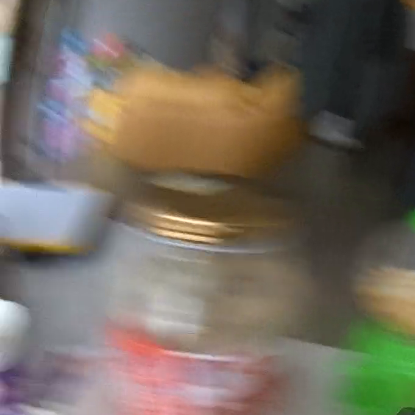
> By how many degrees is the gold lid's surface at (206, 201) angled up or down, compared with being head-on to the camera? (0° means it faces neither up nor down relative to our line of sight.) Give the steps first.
Normal (right, down, forward): [0.09, -0.93, -0.36]
Result: 69° up
